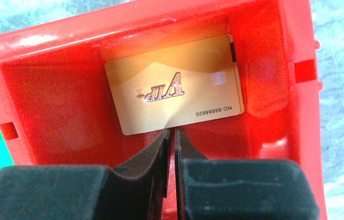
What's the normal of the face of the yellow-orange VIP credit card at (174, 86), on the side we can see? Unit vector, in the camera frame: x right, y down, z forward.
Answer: x=-0.11, y=0.24, z=-0.96
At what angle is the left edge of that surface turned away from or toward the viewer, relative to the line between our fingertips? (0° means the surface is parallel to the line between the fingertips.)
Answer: 3 degrees away
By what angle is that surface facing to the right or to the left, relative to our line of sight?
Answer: 6 degrees left
